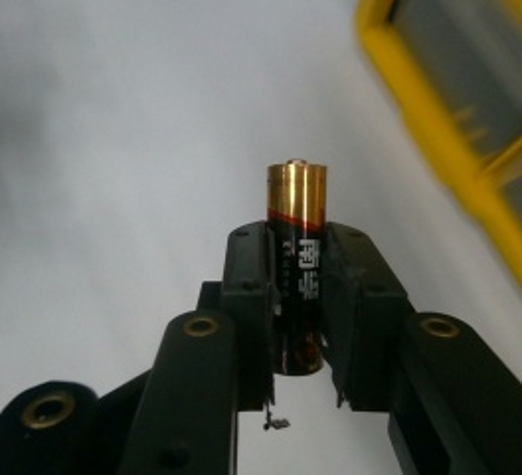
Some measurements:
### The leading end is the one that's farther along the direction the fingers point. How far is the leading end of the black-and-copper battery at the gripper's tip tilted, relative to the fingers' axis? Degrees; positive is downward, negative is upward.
-74

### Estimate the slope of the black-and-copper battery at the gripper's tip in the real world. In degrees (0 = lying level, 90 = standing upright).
18 deg

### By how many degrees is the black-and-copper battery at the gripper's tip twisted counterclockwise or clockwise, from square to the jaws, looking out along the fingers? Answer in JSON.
{"direction": "CCW", "degrees": 1}

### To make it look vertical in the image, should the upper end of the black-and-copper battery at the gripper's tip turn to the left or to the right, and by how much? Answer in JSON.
{"turn": "right", "degrees": 1}

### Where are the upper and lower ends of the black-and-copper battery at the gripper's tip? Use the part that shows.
(295, 161) and (298, 374)

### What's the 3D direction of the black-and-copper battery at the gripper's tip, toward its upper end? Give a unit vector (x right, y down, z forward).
(-0.01, -1.00, -0.03)

